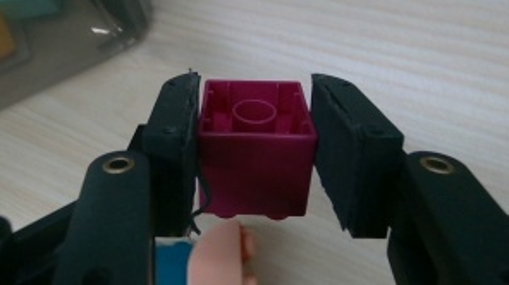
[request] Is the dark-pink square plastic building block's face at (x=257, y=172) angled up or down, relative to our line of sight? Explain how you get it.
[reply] Normal (right, down, forward): (0.06, 0.52, -0.85)
Result: Down
